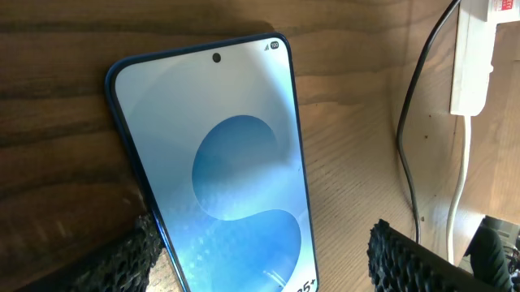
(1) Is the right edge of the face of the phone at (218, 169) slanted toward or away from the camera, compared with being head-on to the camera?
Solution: Away.
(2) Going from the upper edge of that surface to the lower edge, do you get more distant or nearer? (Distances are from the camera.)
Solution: More distant.
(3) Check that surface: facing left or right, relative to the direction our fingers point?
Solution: Right.
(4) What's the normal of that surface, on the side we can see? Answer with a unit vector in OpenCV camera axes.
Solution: x=0.64, y=0.15, z=-0.75
